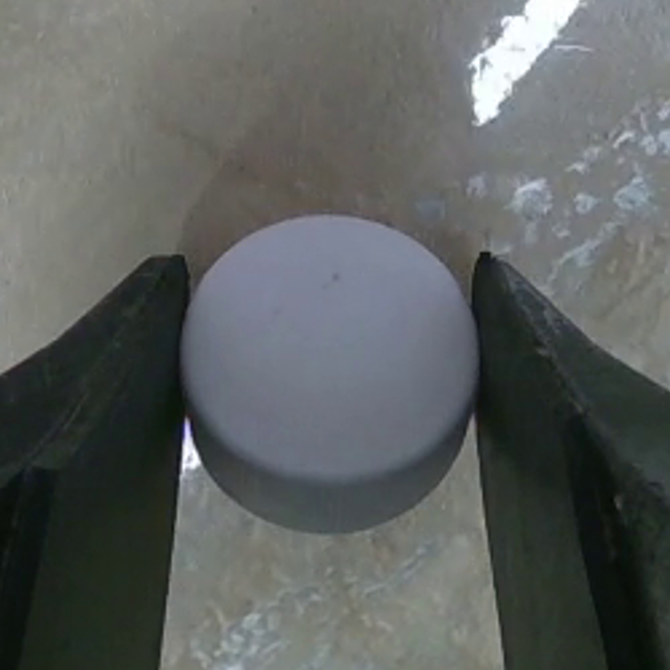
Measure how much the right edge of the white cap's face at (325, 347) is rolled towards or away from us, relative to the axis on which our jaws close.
2° away from us
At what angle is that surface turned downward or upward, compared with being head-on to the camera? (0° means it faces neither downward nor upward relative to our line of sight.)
25° upward
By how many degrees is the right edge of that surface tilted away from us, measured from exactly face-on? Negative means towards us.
1
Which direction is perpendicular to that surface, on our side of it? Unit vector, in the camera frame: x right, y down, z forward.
(0.02, -0.43, -0.90)
